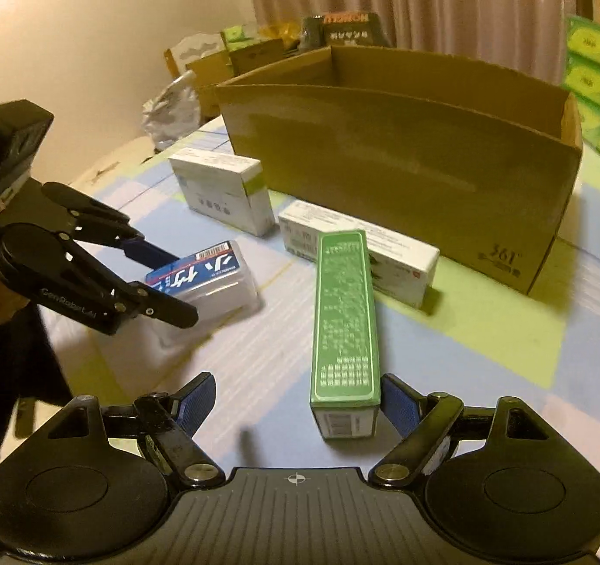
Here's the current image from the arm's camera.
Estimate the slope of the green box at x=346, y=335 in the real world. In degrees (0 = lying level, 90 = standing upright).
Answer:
3°.
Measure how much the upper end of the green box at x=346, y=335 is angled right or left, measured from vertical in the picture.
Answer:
0°.
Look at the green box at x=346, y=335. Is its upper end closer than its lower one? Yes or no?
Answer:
No.
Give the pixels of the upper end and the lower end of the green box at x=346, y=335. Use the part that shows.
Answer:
x=345, y=229 and x=344, y=440
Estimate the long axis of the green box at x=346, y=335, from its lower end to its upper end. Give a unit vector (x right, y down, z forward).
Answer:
[0.09, -0.71, 0.70]
